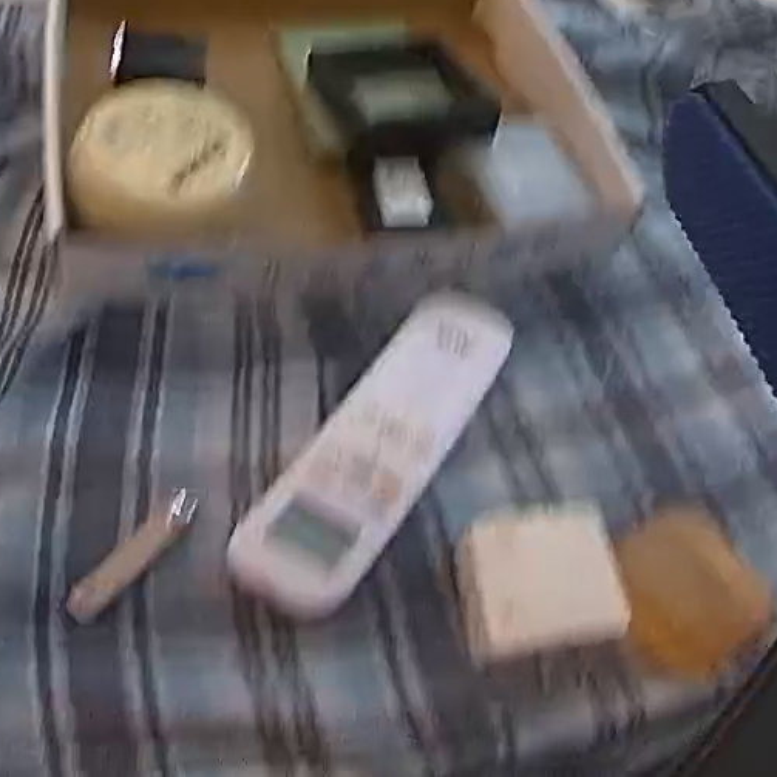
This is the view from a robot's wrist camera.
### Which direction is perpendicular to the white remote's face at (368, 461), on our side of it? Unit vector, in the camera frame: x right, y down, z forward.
x=0.24, y=-0.54, z=-0.80

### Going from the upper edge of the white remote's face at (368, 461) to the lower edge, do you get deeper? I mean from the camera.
no

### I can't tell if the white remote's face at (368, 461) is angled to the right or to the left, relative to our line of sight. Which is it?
right

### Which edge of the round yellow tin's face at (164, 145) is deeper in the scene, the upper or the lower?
upper

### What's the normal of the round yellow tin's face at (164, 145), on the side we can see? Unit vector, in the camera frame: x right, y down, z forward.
x=0.24, y=-0.50, z=-0.83

